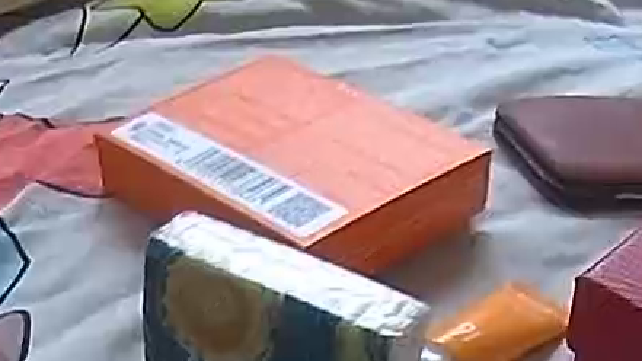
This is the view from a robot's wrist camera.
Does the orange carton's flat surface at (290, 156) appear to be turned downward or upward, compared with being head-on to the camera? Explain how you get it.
Normal (right, down, forward): [-0.01, -0.84, -0.54]
Result: up
